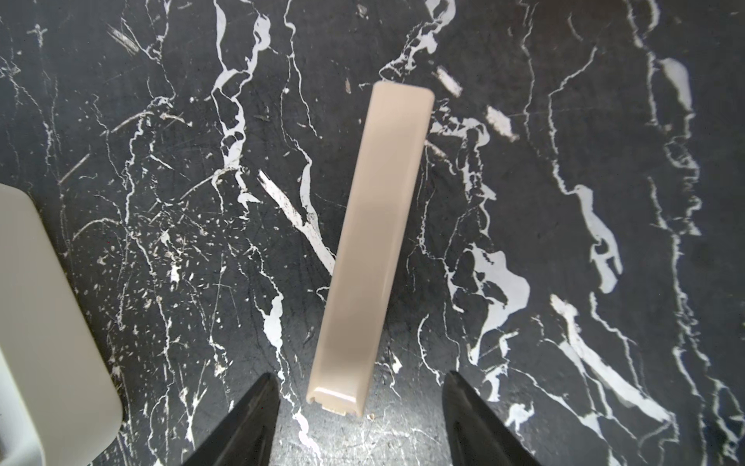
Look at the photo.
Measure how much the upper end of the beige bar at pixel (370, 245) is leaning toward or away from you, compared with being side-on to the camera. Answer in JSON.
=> {"direction": "toward", "degrees": 4}
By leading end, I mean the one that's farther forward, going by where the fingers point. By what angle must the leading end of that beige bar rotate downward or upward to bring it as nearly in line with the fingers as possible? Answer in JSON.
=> {"turn": "down", "degrees": 65}
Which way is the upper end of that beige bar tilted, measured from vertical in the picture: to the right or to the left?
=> Right
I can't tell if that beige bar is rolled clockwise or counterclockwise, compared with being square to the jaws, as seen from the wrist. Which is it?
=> CW
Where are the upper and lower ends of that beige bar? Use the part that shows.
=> (406, 84) and (332, 411)
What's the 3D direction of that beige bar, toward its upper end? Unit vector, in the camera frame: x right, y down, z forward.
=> x=0.24, y=-0.97, z=-0.01
